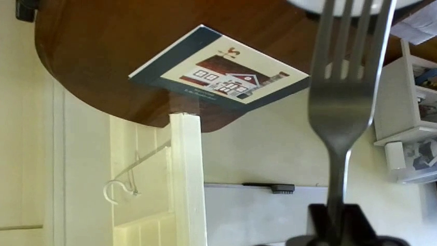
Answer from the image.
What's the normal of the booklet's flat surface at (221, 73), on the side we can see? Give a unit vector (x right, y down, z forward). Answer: x=0.05, y=0.95, z=-0.32
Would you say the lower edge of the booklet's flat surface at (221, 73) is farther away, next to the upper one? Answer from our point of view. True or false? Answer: True
